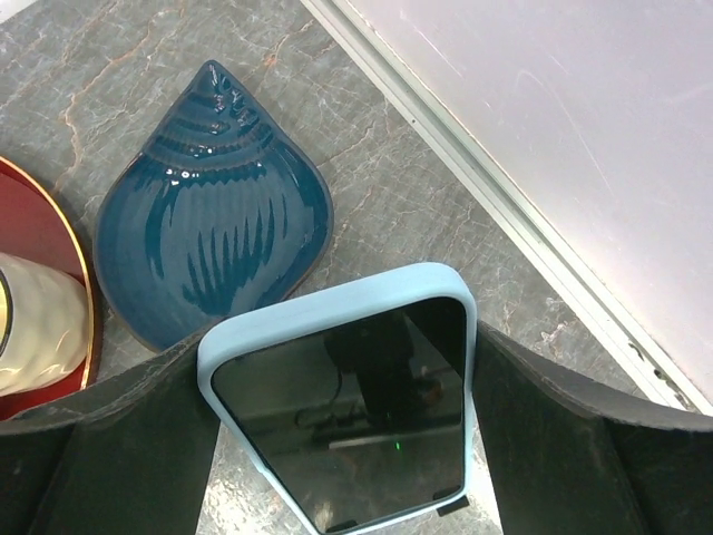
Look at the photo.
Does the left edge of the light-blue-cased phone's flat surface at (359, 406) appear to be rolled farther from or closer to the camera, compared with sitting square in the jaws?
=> Closer.
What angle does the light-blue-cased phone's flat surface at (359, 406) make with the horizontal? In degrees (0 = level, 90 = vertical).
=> 50 deg.
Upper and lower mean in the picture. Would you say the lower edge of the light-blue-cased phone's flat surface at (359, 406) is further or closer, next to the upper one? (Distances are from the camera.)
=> Further.
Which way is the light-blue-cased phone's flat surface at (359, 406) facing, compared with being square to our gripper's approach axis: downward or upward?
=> Up.
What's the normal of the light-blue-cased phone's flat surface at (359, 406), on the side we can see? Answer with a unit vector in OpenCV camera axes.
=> (0.18, 0.62, -0.76)
